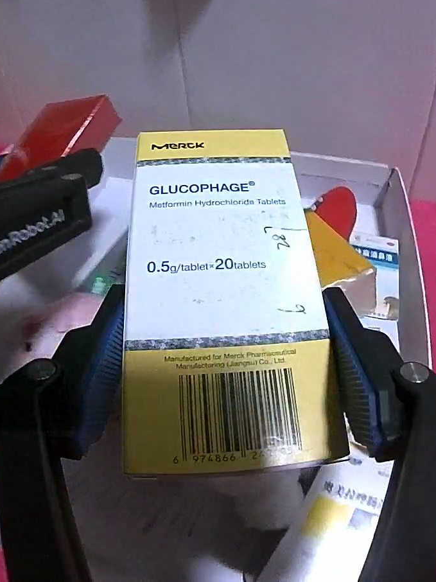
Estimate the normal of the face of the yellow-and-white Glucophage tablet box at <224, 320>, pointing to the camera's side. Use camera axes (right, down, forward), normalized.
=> x=0.02, y=-0.41, z=-0.91
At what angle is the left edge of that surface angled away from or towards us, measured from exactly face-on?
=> 2 degrees towards
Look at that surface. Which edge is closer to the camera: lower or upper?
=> lower
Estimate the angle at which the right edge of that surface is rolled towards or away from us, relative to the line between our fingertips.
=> 1 degree away
